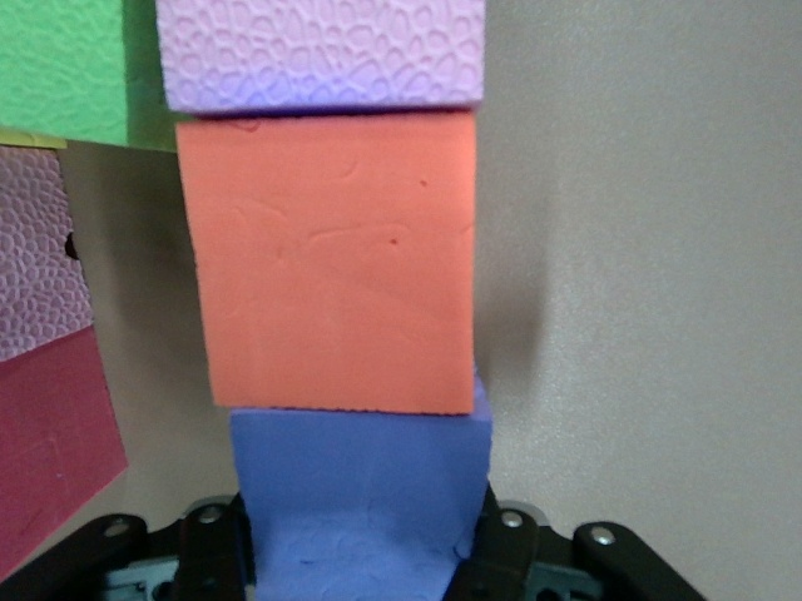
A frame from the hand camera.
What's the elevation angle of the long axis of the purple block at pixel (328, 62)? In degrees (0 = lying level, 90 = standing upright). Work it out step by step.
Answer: Ends: right (483, 67); left (160, 59)
Axis, left to right (right, down, forward): [1.00, 0.05, -0.06]
Up: [-0.10, 0.22, -0.97]
Result: 2°.
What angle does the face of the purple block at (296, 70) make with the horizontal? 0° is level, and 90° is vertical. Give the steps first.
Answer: Normal (right, down, forward): [-0.08, 0.23, -0.97]
Up: [-0.10, 0.22, -0.97]
Result: 1°.
